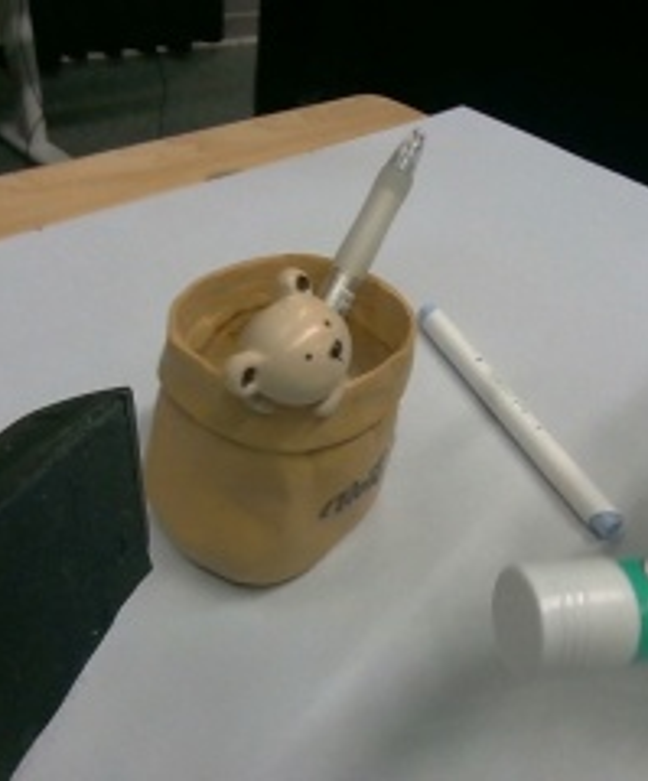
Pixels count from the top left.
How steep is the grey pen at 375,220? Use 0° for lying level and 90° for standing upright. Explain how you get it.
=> Ends: upper 419,130; lower 332,306
Axis, lower to upper (right, down, forward): x=0.44, y=-0.90, z=0.02
Up: x=0.11, y=-0.75, z=-0.65
Result: 45 degrees.
